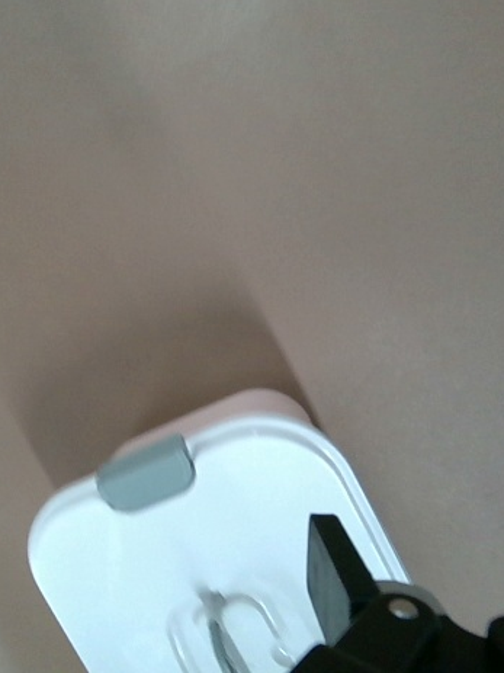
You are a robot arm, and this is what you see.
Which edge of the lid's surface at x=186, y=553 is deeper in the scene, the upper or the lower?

Lower

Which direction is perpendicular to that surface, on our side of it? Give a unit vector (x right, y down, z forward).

x=-0.01, y=0.27, z=-0.96

